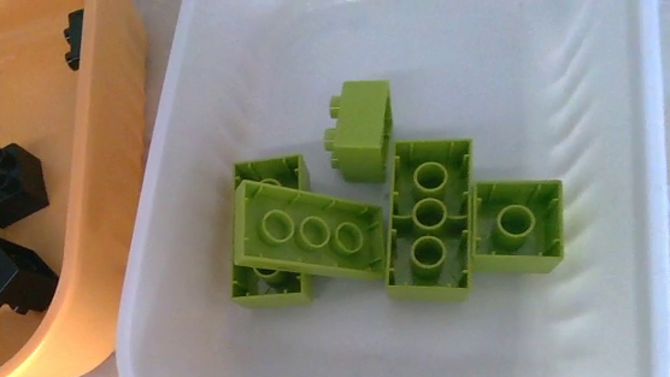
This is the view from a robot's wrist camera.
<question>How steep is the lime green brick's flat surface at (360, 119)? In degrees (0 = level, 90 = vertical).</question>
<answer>2°</answer>
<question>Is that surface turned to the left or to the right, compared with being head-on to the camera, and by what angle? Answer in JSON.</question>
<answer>{"direction": "left", "degrees": 10}</answer>
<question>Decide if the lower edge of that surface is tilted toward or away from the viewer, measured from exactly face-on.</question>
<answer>toward</answer>
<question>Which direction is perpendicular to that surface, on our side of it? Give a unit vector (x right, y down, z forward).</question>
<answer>[-0.18, -0.44, -0.88]</answer>
